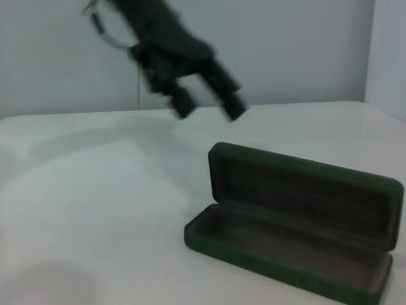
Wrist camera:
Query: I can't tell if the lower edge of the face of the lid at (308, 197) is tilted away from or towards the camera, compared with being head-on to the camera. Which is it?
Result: Away from the camera.
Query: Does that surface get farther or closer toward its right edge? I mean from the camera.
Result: Closer.
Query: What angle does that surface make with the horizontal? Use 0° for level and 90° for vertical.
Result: 83°.
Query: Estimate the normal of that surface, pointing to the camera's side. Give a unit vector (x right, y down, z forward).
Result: x=-0.44, y=0.45, z=-0.78
